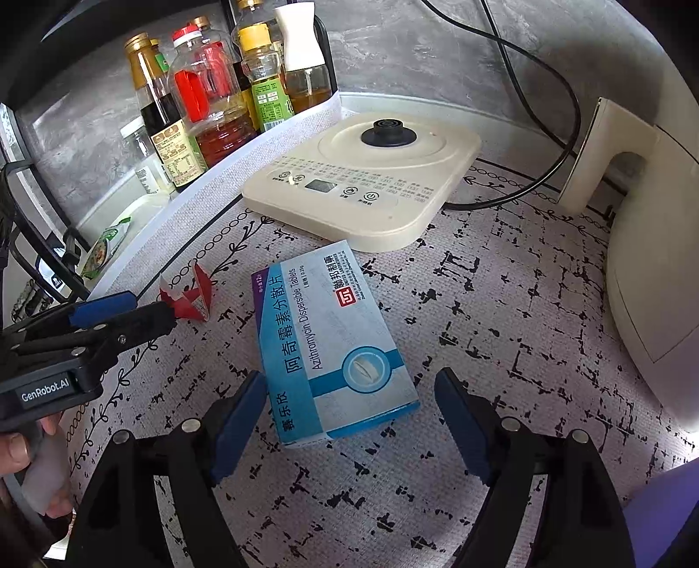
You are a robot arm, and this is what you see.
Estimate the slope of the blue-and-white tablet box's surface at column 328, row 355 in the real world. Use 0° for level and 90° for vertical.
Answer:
1°
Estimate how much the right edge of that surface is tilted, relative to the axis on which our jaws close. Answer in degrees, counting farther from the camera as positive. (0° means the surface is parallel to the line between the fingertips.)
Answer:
-8
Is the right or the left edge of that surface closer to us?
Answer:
right
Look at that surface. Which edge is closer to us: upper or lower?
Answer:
lower
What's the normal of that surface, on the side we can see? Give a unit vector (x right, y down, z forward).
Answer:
x=-0.14, y=-0.59, z=-0.79
